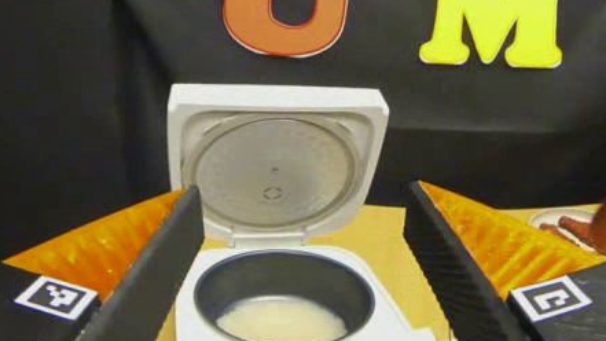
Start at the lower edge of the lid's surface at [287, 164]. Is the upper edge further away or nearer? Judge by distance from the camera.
Nearer

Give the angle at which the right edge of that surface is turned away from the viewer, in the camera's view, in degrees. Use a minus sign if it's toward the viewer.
11

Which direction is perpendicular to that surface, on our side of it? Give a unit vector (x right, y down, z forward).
x=0.17, y=0.67, z=-0.72

